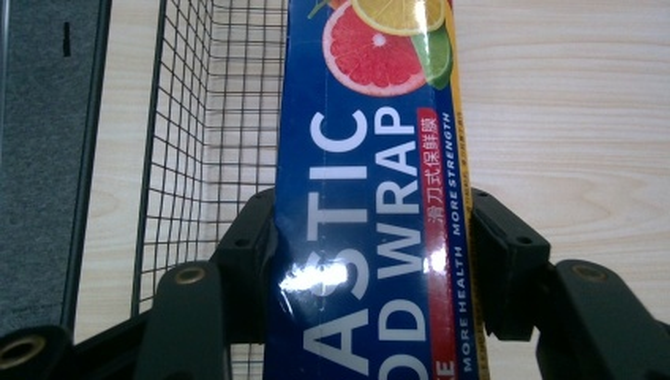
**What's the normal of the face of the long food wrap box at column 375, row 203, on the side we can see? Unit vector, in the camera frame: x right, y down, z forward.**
x=-0.06, y=-0.29, z=-0.95

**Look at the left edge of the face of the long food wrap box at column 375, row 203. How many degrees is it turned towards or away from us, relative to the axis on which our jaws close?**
3° away.

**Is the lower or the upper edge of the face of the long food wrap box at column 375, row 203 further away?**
Upper.

